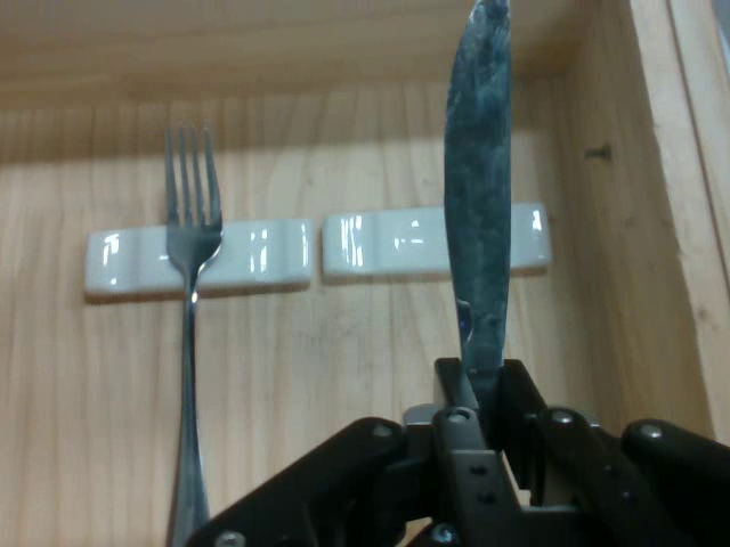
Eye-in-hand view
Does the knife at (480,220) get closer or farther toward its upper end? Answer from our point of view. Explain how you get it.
Ends: upper (478,0); lower (483,430)
Axis, lower to upper (right, down, forward): x=-0.05, y=-0.98, z=-0.20
Result: closer

